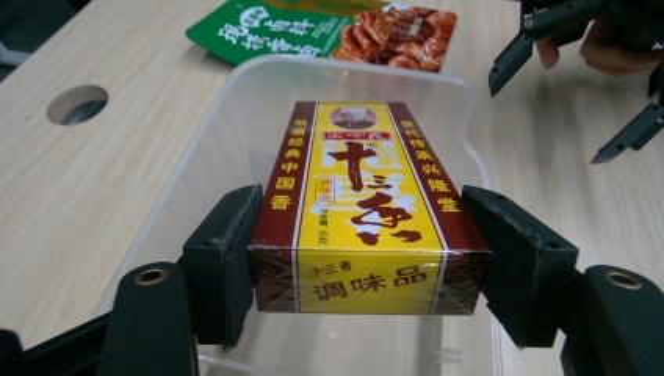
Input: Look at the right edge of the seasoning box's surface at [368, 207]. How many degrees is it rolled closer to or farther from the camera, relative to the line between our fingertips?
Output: 1 degree farther from the camera
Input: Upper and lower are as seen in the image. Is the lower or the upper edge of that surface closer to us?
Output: the lower edge
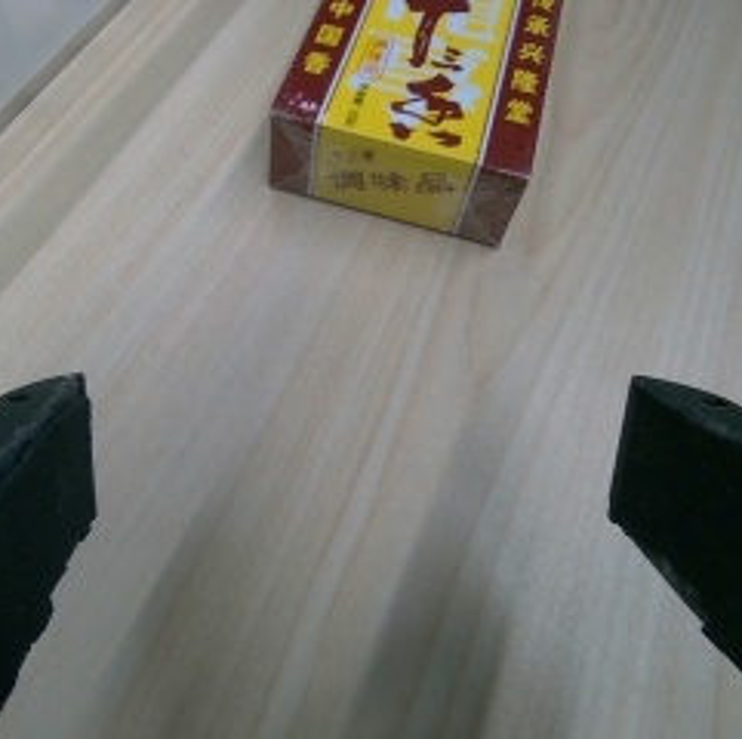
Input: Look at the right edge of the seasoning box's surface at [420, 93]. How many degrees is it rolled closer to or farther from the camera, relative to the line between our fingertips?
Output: 2 degrees farther from the camera
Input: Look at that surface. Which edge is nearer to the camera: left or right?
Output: the left edge
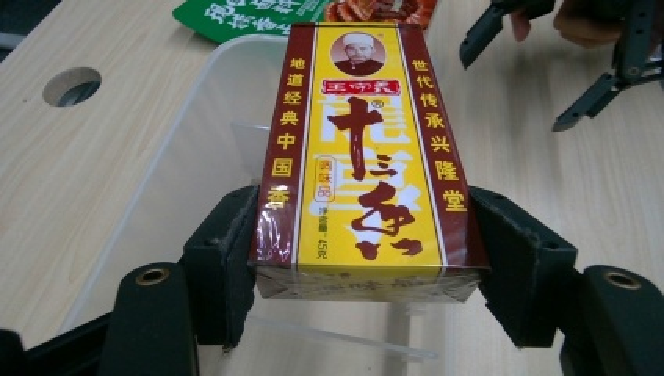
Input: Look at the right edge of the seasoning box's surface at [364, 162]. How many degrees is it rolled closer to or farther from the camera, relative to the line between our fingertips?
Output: 0 degrees
